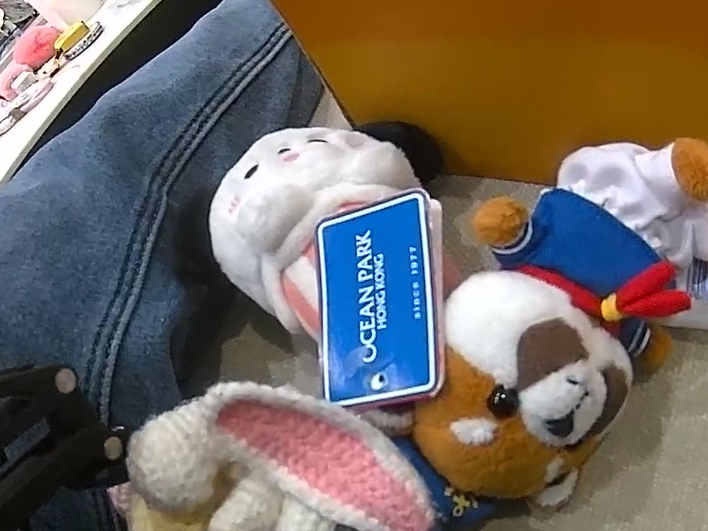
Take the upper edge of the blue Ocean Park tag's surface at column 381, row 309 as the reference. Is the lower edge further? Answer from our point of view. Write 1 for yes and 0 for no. 0
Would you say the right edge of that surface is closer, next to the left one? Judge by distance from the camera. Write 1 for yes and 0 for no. 1
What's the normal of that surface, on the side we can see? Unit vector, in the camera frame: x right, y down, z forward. [-0.52, -0.33, -0.79]
